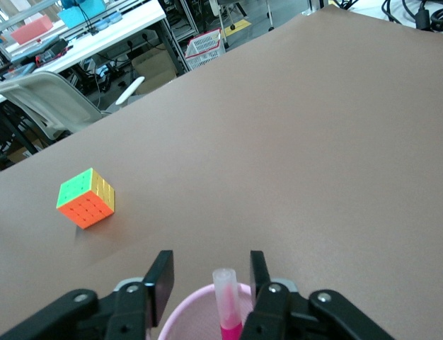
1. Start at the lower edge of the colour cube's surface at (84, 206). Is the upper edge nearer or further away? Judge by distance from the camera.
nearer
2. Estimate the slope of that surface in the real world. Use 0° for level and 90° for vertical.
90°
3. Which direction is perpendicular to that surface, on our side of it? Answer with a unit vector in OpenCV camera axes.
[0.32, 0.56, -0.77]
